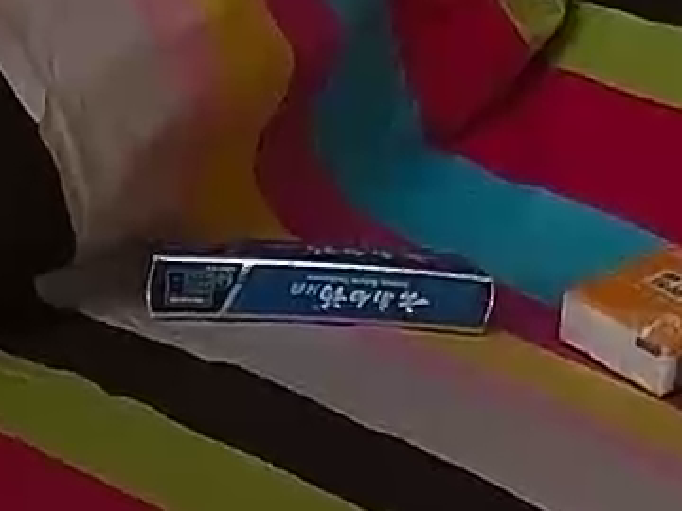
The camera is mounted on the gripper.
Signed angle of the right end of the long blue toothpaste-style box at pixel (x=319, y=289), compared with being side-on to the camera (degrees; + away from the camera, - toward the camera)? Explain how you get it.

Ends: right (x=494, y=301); left (x=143, y=286)
Axis, left to right (right, down, forward): x=0.97, y=0.04, z=0.25
Result: 14

